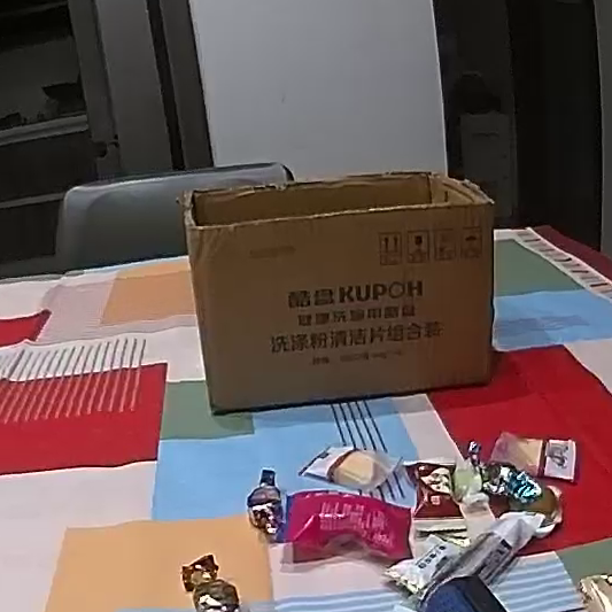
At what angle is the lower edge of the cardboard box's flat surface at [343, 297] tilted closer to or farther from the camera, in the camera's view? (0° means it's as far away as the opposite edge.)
20° farther
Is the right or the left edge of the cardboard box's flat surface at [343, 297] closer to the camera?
Left
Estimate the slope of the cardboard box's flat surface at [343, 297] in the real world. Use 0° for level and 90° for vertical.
89°
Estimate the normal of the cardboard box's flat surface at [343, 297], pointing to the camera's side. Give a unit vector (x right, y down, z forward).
(0.14, 0.35, -0.93)
